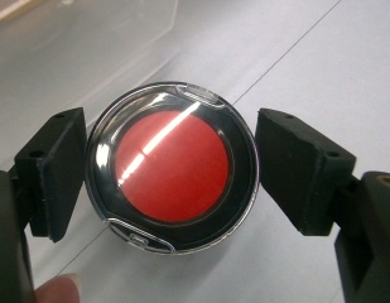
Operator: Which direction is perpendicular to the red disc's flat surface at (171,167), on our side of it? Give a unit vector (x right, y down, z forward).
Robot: (0.13, -0.24, -0.96)
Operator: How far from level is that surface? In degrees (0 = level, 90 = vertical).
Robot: 6 degrees
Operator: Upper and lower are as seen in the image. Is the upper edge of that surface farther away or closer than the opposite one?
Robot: farther away
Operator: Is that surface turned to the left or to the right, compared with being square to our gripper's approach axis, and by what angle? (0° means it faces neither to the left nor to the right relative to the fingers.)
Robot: to the left by 1 degree
